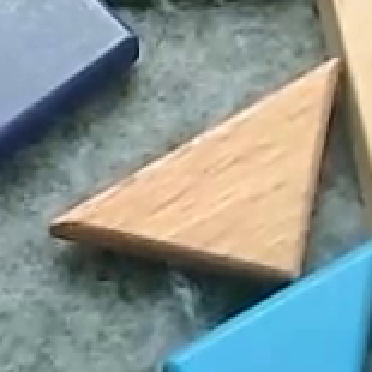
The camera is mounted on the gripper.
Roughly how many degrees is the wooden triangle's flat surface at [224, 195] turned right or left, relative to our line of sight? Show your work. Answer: Normal (right, down, forward): x=0.04, y=-0.34, z=-0.94
Result: right by 4°
